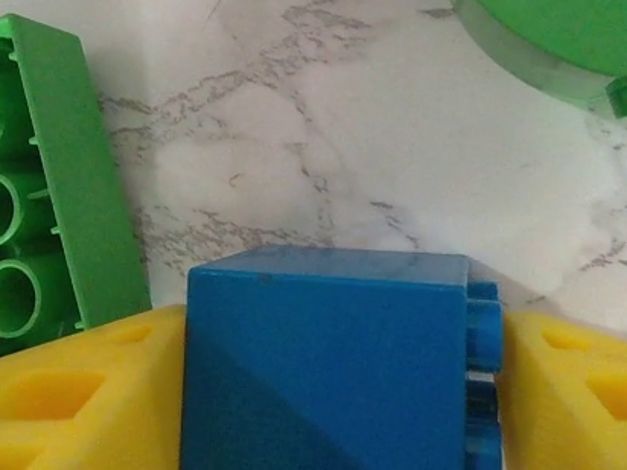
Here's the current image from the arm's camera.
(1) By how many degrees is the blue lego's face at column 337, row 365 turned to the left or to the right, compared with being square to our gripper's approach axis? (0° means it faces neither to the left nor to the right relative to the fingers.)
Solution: 13° left
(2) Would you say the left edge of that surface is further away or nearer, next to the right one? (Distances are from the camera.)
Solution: further away
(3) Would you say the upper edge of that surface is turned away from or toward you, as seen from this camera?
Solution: toward
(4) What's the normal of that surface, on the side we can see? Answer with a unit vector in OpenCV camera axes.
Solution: x=-0.25, y=0.10, z=-0.96
